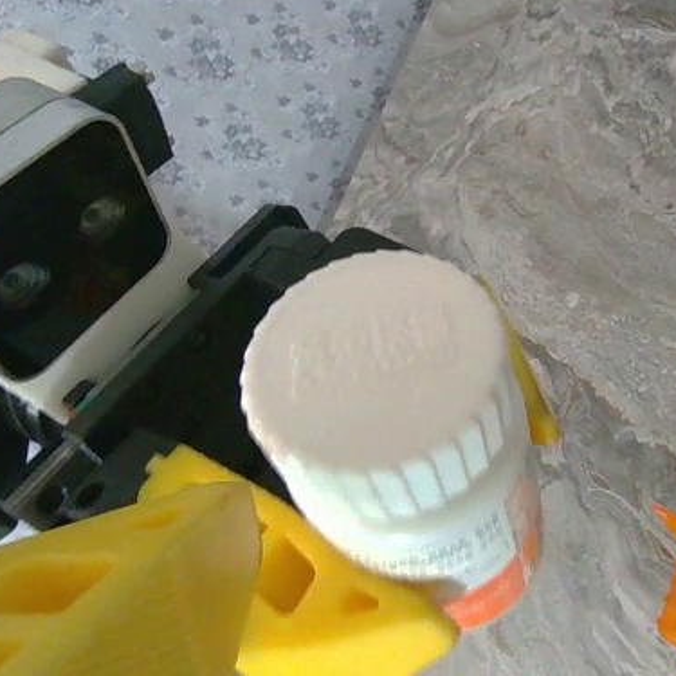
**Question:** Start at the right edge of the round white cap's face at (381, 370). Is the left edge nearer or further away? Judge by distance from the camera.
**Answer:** further away

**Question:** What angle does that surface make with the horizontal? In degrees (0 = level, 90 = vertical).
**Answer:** 39°

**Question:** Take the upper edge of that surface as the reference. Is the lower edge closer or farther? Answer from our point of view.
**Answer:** closer

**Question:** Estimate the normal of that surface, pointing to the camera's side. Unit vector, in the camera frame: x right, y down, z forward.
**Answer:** (-0.28, -0.52, -0.81)

